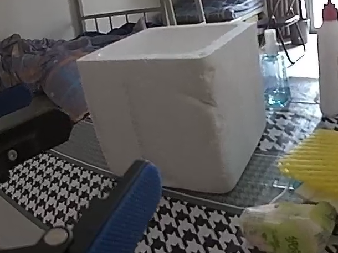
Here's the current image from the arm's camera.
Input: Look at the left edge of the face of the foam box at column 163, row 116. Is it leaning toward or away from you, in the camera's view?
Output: Away.
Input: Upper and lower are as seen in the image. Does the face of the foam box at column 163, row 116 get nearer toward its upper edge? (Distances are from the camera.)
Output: Yes.
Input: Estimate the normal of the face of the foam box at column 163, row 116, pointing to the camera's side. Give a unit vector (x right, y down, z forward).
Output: [-0.46, 0.47, -0.76]
